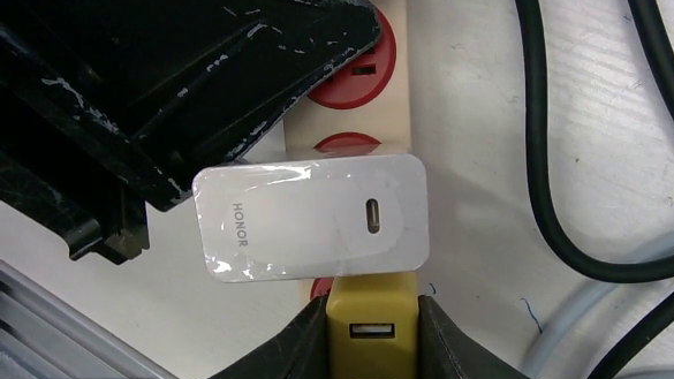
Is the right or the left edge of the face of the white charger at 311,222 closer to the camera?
The right edge

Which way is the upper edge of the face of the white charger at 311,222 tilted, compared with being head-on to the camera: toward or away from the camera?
Toward the camera

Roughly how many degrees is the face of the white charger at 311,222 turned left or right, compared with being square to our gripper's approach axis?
Left by 1°

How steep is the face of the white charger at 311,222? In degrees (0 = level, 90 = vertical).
19°

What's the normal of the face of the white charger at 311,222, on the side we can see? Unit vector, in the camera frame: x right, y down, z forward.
[-0.10, 0.11, -0.99]

